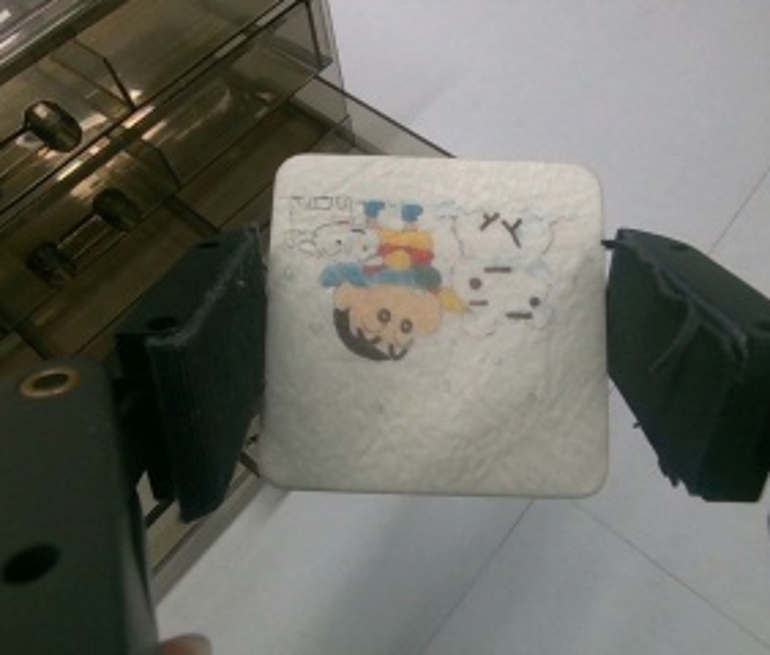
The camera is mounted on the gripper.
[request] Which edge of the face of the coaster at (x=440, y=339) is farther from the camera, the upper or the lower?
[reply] Upper
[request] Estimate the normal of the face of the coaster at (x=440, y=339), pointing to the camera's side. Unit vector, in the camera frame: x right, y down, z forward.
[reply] (-0.02, -0.18, -0.98)
